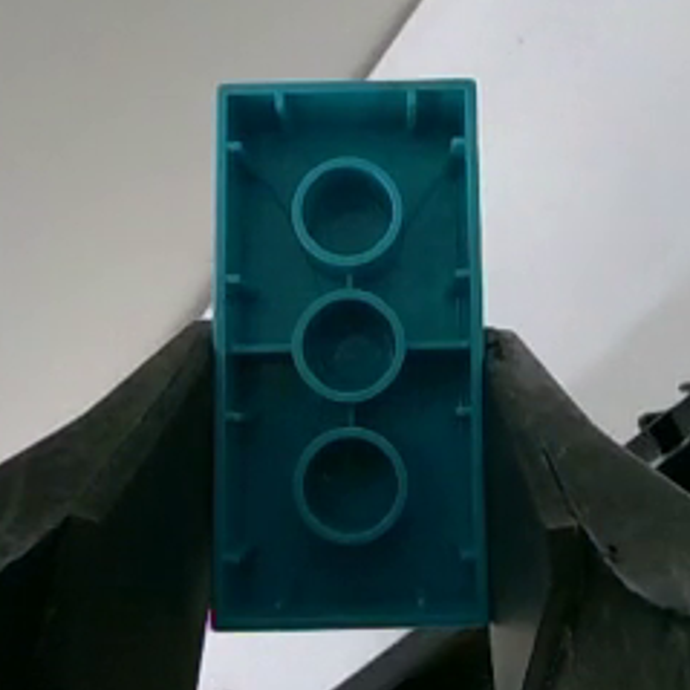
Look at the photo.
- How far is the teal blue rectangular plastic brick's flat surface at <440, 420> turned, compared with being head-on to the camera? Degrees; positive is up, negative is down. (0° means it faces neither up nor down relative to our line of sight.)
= 5
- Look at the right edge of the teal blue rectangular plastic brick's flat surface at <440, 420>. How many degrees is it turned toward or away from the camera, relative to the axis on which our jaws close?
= 2° away
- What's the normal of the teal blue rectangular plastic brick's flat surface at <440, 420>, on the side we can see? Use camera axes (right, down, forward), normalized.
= x=-0.01, y=-0.15, z=-0.99
